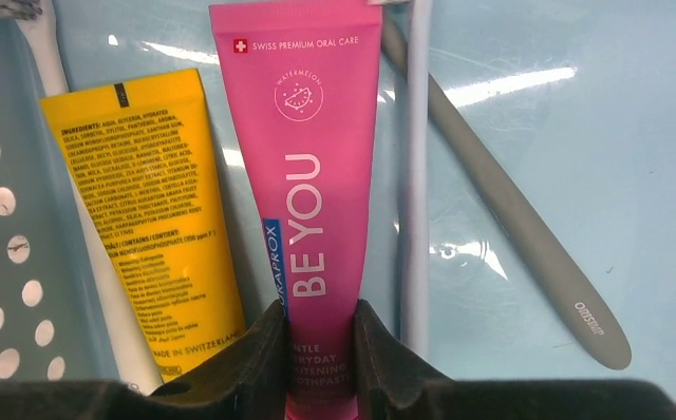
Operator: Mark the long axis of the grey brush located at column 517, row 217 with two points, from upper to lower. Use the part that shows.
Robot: column 422, row 83 and column 622, row 368
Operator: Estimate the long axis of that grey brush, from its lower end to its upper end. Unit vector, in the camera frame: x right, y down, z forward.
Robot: x=-0.64, y=-0.74, z=-0.20
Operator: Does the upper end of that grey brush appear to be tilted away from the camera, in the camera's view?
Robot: Nope.
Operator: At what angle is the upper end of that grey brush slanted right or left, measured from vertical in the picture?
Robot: 35 degrees left.
